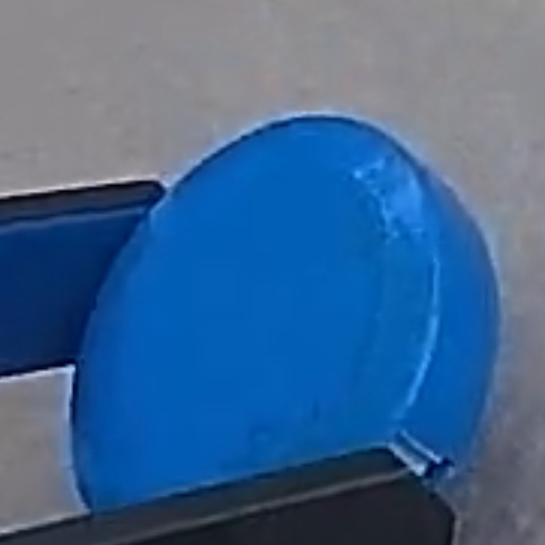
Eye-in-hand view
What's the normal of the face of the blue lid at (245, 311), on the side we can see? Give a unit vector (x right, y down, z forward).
[-0.62, -0.36, -0.70]
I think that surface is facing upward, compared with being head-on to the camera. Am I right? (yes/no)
Yes.
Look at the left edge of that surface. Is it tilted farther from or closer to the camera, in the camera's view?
Farther from the camera.
